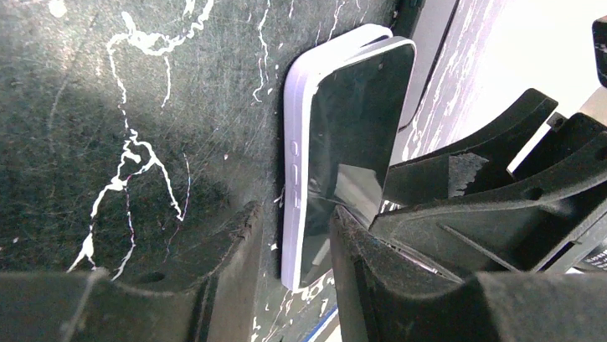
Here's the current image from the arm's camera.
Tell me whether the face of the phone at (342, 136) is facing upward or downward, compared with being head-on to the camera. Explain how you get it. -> Normal (right, down, forward): (0.66, 0.47, -0.58)
Result: downward
